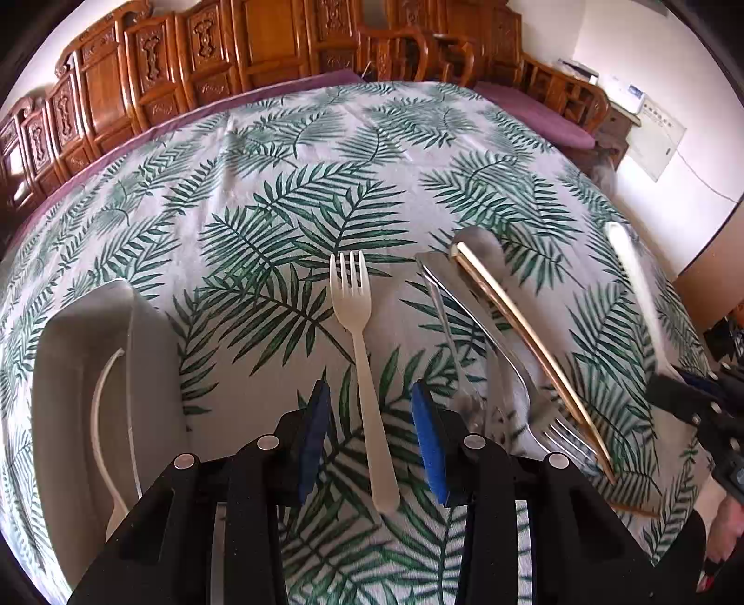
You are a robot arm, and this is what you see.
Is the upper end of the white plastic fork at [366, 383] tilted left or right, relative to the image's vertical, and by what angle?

Left by 9°.

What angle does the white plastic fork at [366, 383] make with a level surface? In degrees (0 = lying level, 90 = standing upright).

3°.

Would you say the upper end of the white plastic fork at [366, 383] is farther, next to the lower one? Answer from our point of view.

Yep.

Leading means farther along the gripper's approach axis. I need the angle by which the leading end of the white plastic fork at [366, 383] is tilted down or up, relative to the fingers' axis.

Up by 44°.

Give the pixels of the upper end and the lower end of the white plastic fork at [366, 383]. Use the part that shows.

[345, 251] and [388, 514]

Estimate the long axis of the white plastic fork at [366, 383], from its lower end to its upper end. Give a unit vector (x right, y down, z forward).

[-0.16, -0.82, 0.55]

